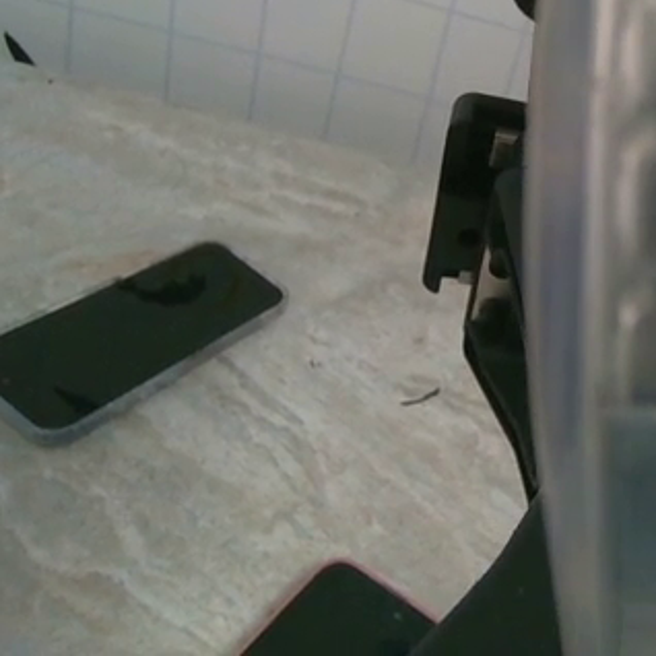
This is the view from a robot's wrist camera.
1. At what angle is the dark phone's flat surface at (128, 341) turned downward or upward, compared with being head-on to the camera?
42° up.
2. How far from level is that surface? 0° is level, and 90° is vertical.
3°.
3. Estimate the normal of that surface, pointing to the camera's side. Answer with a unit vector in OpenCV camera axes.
[0.14, -0.67, -0.72]
